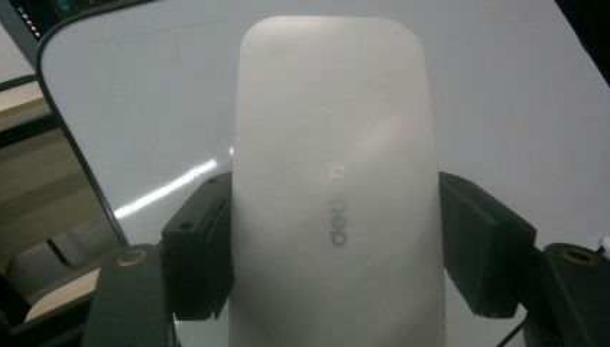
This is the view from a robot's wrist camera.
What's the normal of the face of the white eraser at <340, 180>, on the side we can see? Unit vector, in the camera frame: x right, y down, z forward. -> [0.02, -0.19, -0.98]
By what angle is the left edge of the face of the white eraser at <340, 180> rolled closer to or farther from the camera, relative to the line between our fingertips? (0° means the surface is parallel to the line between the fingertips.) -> 1° closer to the camera
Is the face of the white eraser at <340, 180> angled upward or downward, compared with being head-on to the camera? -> upward
